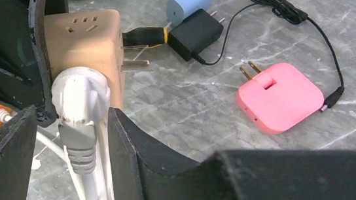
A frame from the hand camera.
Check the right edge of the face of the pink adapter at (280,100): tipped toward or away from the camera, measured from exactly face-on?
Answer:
away
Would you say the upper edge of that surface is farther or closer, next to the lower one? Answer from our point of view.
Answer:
farther
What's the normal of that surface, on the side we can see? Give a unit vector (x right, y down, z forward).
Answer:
[0.08, -0.34, -0.94]
